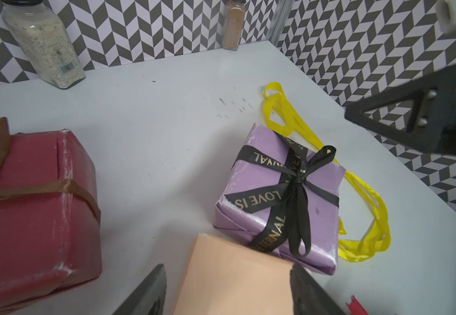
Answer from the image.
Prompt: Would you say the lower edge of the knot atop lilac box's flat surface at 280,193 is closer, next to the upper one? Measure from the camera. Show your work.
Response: Normal (right, down, forward): (0.26, -0.54, -0.80)
Result: yep

